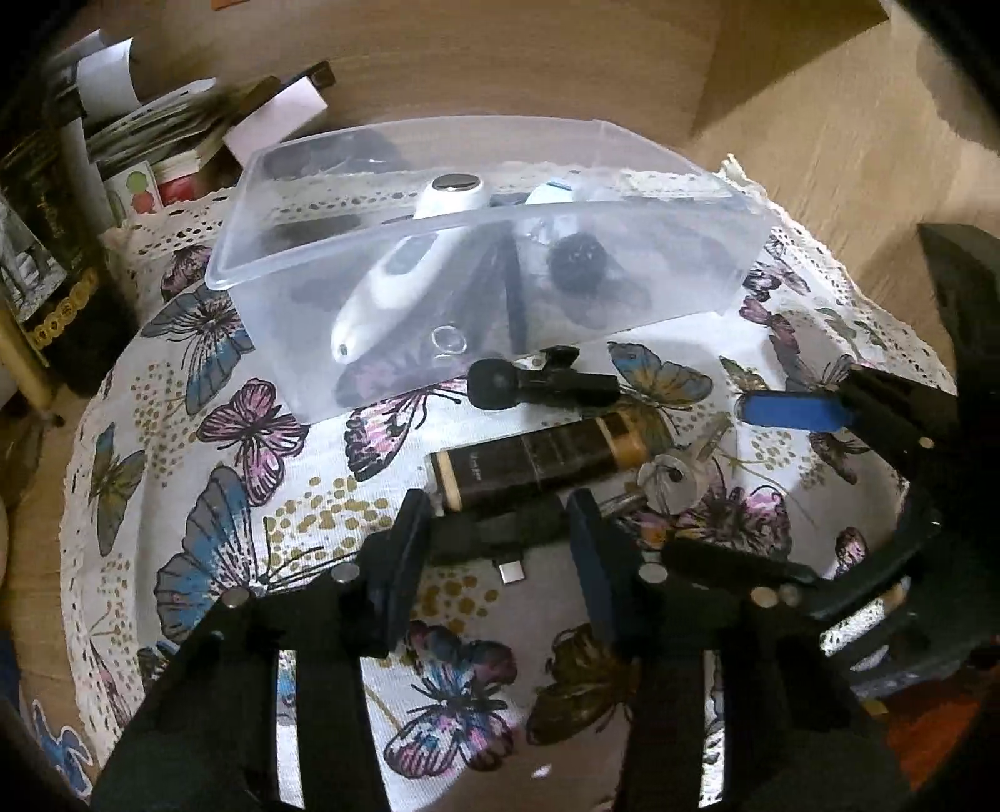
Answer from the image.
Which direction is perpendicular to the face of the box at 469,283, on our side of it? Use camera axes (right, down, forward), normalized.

x=0.43, y=0.78, z=-0.45

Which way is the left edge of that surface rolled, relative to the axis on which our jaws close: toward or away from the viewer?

Toward the viewer.

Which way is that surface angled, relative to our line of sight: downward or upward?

Downward.

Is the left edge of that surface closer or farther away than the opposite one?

Closer.

